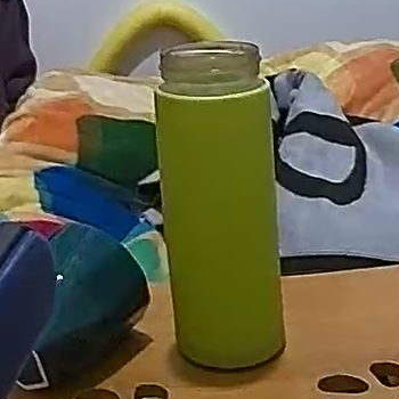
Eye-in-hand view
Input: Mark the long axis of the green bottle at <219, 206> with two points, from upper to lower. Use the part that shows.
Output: <216, 39> and <227, 372>
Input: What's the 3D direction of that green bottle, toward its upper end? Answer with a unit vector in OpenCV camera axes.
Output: [-0.03, -0.93, -0.36]
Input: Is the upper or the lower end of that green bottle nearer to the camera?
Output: upper
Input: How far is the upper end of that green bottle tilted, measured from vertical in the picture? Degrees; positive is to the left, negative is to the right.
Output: 2
